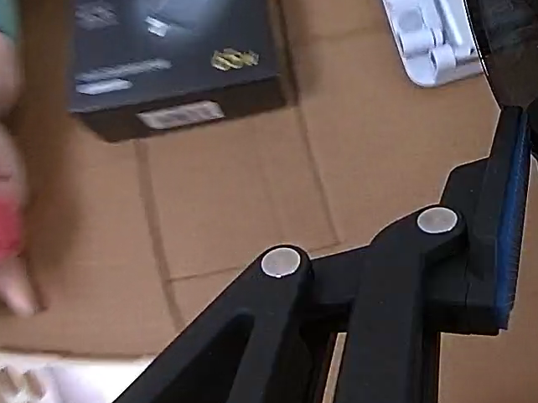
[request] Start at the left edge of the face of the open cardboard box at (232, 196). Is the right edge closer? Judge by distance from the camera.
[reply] yes
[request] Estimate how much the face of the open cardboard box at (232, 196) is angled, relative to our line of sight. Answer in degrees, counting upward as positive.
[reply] 7
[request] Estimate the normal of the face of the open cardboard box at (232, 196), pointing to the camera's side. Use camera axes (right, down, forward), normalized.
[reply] (-0.16, -0.11, -0.98)
